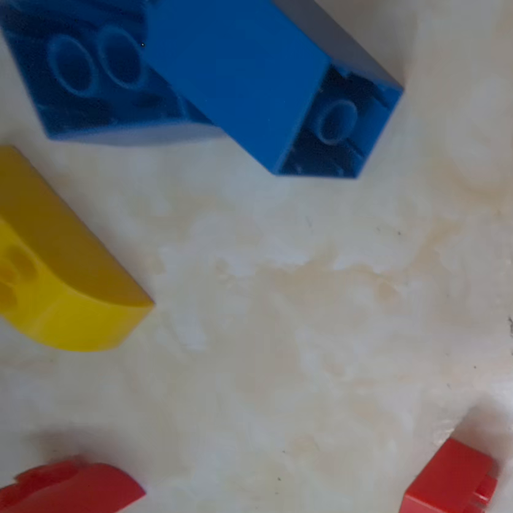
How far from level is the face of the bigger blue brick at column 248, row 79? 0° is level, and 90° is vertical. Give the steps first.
Normal (right, down, forward): (-0.70, 0.18, -0.69)
Up: (-0.70, 0.18, -0.69)
Result: 0 deg

